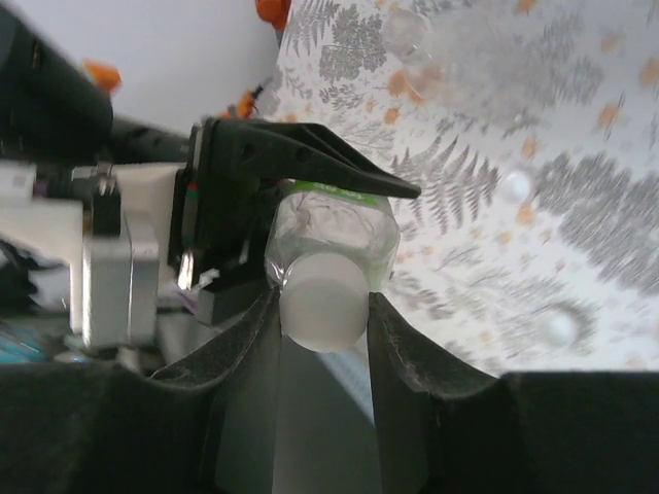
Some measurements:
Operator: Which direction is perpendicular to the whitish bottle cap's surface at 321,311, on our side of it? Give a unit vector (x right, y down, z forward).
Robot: x=0.00, y=0.28, z=-0.96
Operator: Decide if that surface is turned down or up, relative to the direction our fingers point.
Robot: up
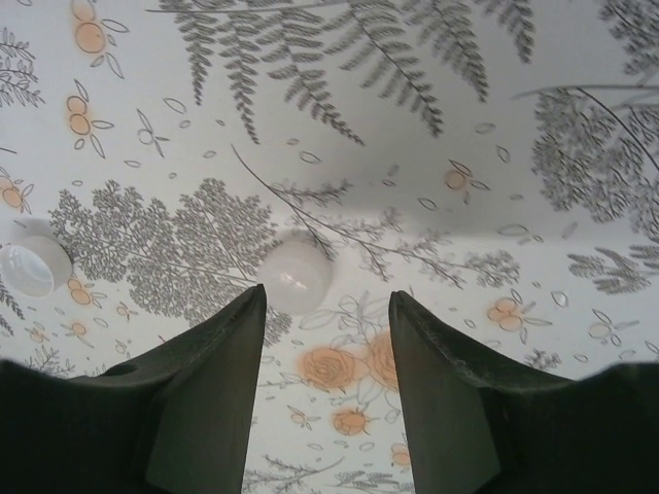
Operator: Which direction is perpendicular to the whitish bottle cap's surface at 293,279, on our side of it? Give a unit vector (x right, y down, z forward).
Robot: x=-0.18, y=0.42, z=-0.89
